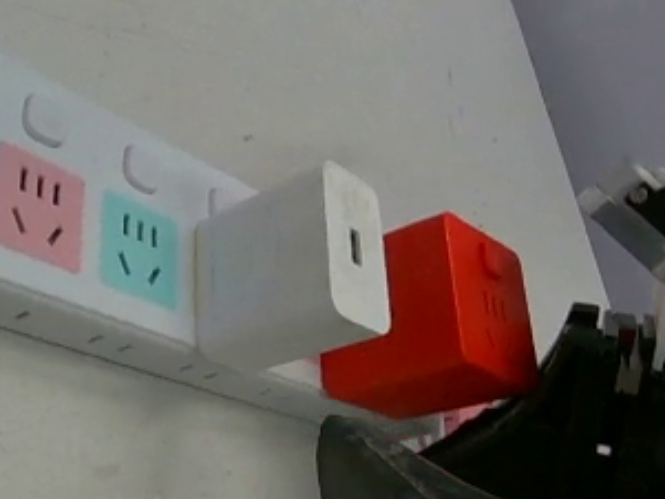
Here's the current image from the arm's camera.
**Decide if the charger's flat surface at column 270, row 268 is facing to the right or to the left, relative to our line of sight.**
Left.

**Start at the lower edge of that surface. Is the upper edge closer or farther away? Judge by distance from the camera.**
Farther away.

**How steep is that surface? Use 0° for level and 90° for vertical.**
90°.

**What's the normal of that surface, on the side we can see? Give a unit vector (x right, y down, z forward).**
x=-0.57, y=-0.15, z=-0.81

